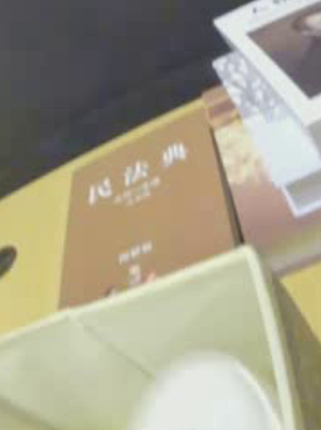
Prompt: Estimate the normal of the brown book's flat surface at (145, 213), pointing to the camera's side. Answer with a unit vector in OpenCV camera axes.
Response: (-0.53, -0.63, -0.57)

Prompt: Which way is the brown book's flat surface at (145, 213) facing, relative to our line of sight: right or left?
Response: Left

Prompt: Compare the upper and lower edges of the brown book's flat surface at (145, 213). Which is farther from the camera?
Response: Upper

